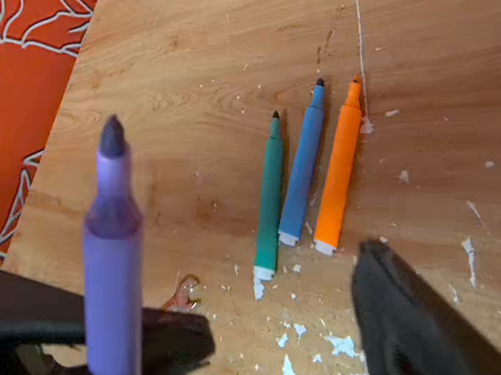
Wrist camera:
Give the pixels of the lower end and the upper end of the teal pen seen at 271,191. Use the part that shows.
264,280 and 277,111

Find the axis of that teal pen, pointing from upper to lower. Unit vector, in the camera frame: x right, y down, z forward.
[-0.14, 0.96, -0.25]

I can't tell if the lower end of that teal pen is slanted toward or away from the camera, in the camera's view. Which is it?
toward

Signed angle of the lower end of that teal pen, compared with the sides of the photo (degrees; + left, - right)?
4

